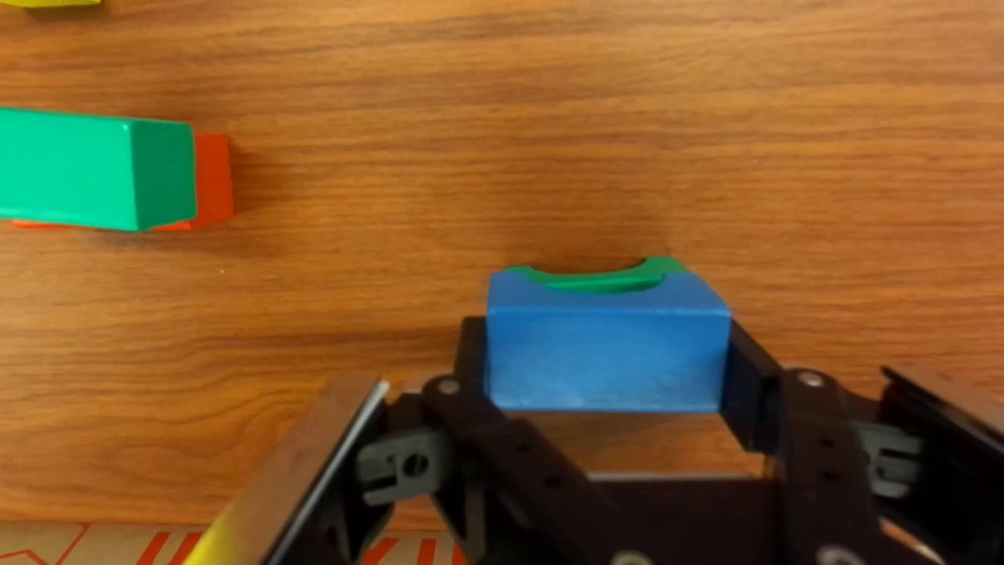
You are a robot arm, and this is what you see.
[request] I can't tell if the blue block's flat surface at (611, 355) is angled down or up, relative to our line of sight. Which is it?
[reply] Down.
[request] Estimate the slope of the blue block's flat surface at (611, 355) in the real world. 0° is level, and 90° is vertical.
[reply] 3°.
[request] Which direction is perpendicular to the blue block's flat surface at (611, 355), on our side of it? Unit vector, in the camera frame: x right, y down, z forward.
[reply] x=-0.02, y=0.28, z=-0.96
